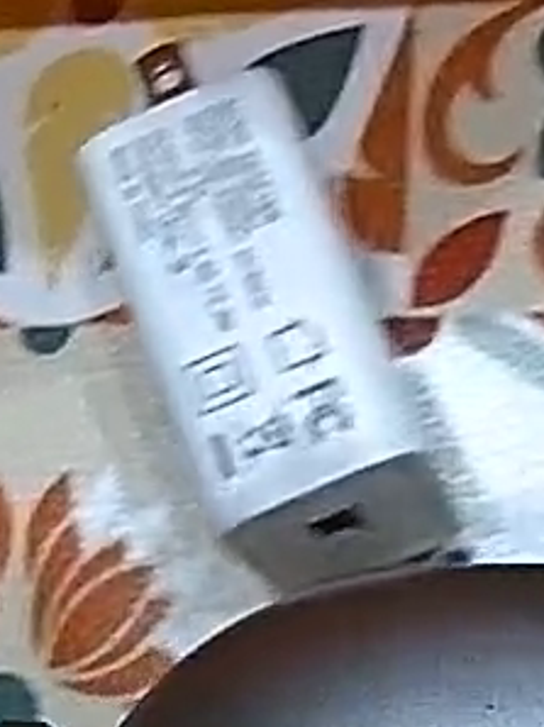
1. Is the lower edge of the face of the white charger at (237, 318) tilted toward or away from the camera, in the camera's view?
Toward
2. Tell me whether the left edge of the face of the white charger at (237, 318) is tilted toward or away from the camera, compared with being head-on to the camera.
Away
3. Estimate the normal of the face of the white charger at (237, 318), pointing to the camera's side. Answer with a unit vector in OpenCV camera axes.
(-0.23, -0.33, -0.91)
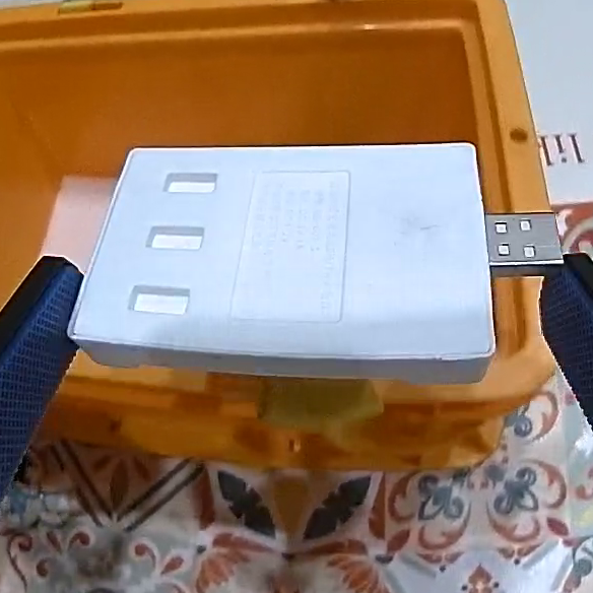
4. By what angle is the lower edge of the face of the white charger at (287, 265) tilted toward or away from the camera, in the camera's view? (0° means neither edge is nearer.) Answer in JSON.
{"direction": "toward", "degrees": 28}
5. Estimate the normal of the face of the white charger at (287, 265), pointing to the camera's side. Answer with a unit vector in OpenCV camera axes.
(-0.11, -0.42, -0.90)
